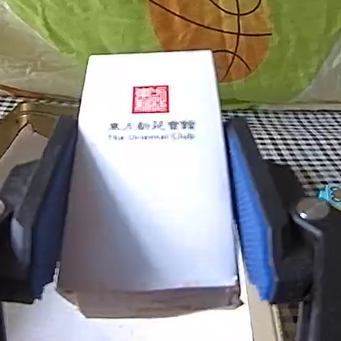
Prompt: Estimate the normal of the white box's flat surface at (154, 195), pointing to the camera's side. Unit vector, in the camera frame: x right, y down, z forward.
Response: x=0.01, y=-0.48, z=-0.88

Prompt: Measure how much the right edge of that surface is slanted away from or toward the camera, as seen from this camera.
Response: Toward the camera by 1 deg.

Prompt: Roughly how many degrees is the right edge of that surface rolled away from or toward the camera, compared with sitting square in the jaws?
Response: Toward the camera by 3 deg.

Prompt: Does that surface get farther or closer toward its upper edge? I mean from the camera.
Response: Farther.

